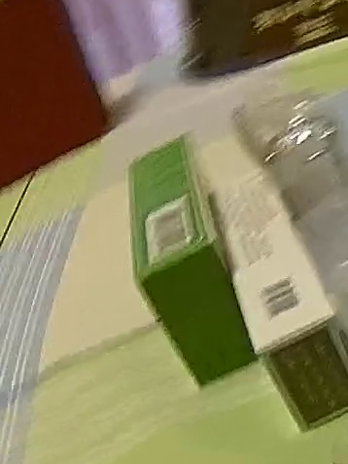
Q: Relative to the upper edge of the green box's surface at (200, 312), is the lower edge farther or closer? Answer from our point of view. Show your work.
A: Normal (right, down, forward): x=0.01, y=0.41, z=-0.91
Result: farther
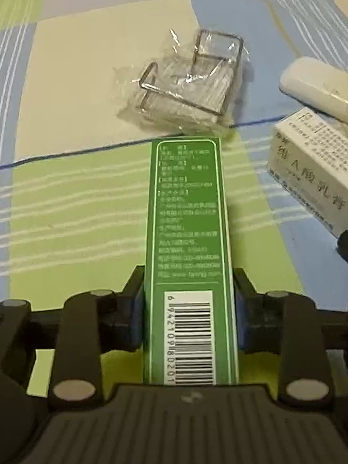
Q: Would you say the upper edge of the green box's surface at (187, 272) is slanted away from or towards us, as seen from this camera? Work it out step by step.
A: Normal (right, down, forward): x=-0.07, y=-0.51, z=-0.86
Result: away from us
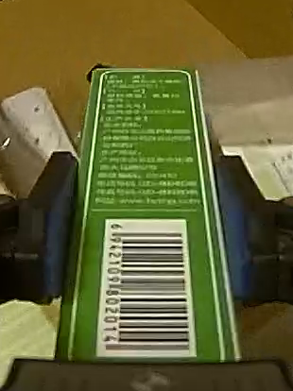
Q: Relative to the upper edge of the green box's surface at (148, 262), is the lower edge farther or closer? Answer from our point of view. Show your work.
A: Normal (right, down, forward): x=-0.06, y=-0.67, z=-0.74
Result: closer
